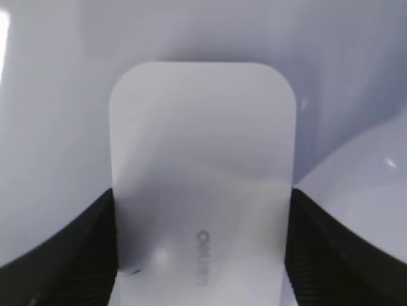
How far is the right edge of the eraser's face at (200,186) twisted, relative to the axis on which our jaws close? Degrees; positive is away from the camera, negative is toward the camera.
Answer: -1
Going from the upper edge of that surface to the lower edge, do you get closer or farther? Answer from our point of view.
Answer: farther
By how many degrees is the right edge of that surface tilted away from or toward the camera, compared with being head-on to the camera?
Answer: 0°
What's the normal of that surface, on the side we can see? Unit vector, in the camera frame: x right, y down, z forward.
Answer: (0.01, 0.23, -0.97)
